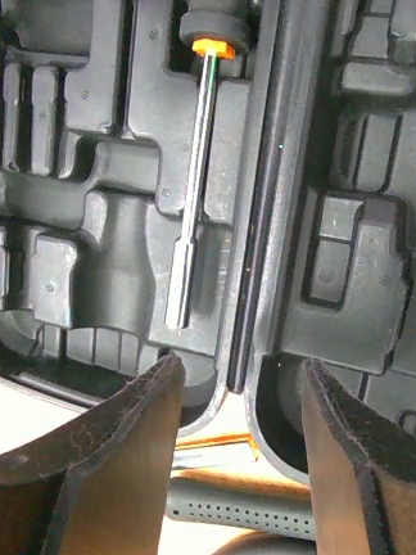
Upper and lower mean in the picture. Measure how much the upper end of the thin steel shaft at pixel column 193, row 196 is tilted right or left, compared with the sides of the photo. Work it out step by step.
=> Ends: upper column 213, row 52; lower column 175, row 328
Result: 8° right
